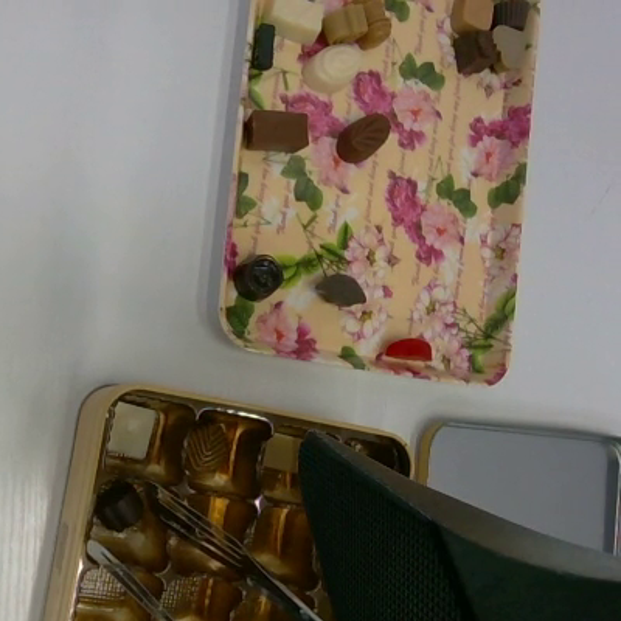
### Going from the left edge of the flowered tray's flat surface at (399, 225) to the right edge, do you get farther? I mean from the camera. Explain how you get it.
Normal (right, down, forward): [0.52, -0.11, -0.85]
Result: Yes

